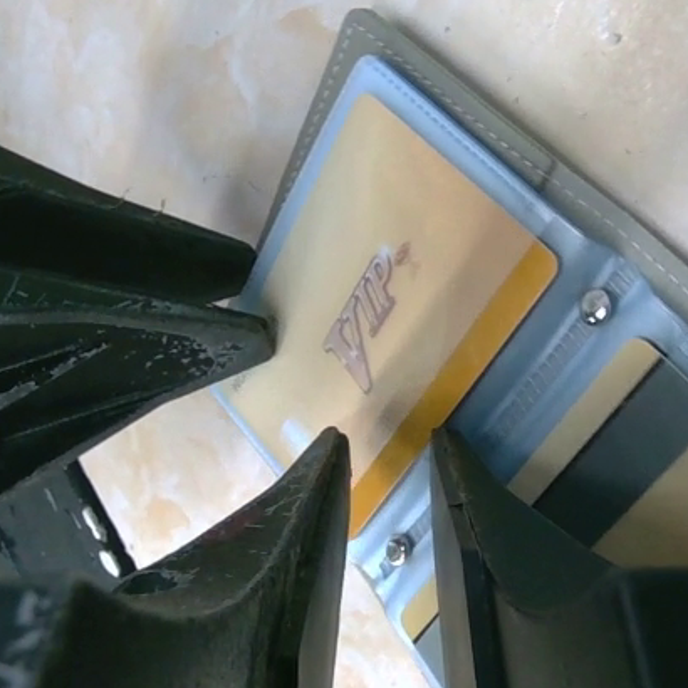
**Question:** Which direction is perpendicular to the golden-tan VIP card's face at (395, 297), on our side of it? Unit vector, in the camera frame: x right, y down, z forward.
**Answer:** (-0.67, 0.11, -0.73)

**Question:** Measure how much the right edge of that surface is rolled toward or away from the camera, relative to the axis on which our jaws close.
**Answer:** Toward by 38°

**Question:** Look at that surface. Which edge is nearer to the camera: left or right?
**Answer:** Right

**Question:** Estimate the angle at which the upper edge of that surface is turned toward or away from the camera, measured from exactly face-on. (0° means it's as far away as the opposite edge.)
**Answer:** Toward by 5°

